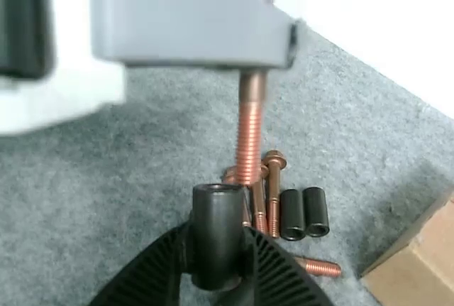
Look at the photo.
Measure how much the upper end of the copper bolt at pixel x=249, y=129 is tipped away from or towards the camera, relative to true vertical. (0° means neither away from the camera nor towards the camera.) 31° away
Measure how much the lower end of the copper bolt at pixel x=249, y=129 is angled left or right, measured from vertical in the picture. 4° left
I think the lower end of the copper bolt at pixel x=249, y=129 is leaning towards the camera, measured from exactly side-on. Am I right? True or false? false
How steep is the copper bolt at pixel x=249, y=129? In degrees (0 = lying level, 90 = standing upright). 55°
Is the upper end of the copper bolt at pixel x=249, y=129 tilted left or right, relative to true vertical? left
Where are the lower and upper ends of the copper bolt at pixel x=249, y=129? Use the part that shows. x=245, y=185 and x=253, y=70
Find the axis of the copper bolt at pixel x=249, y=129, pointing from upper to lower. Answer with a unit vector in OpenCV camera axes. [-0.04, 0.97, 0.24]
